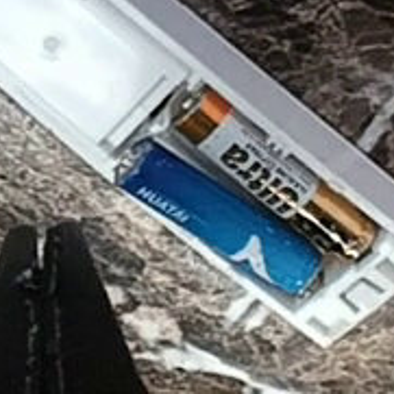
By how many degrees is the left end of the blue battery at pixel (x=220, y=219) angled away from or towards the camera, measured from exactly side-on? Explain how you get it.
Ends: left (x=126, y=156); right (x=316, y=279)
Axis, right to left (right, down, forward): [-0.77, -0.53, -0.35]
Result: Towards the camera by 24°.
